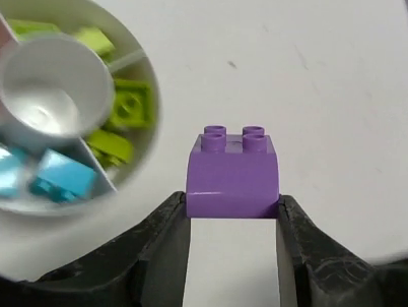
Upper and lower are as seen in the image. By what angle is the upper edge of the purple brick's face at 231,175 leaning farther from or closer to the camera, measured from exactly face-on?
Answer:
40° farther
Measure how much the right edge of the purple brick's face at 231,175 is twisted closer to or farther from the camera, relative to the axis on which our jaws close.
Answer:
4° farther
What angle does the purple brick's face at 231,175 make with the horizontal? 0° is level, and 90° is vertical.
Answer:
44°
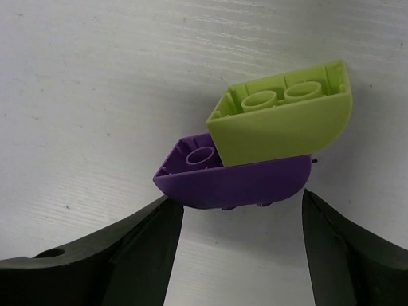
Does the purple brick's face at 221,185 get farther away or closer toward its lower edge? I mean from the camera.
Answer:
farther away
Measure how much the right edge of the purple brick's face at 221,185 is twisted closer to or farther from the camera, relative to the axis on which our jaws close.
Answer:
7° closer
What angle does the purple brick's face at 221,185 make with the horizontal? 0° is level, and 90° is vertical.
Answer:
5°
